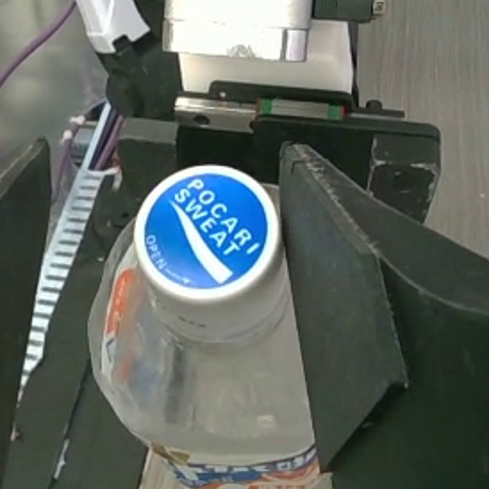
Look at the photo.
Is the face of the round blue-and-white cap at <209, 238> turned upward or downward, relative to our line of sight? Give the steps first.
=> Normal (right, down, forward): [-0.11, -0.35, -0.93]
Result: up
